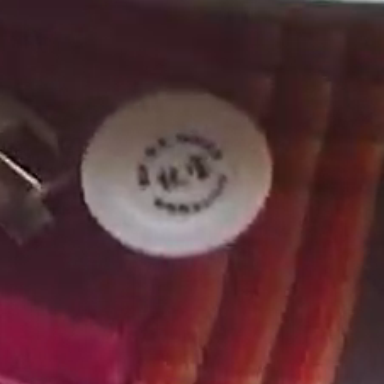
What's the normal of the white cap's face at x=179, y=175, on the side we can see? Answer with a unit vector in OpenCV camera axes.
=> x=-0.07, y=0.07, z=-1.00
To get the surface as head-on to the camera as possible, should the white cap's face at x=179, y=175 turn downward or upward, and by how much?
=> Turn it up by 3°
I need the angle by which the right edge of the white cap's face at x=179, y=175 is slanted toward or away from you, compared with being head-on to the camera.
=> Toward by 5°
